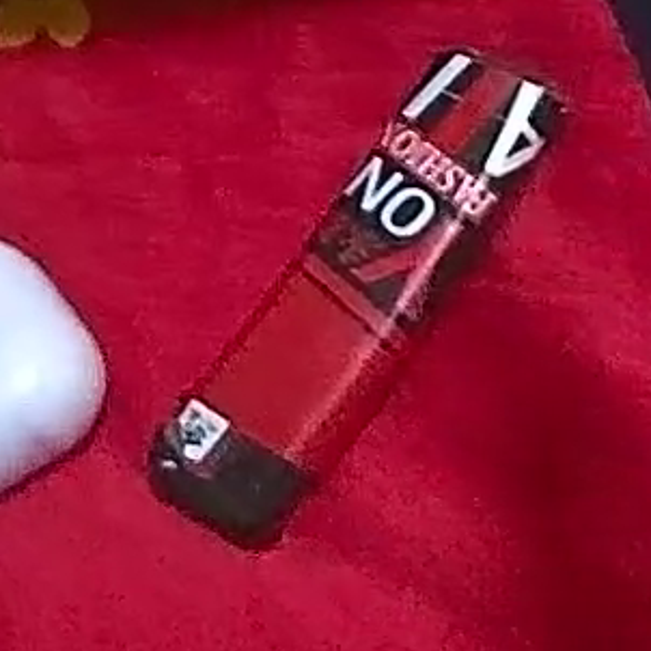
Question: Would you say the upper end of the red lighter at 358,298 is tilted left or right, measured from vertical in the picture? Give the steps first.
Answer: Ends: upper 502,60; lower 200,525
Result: Right

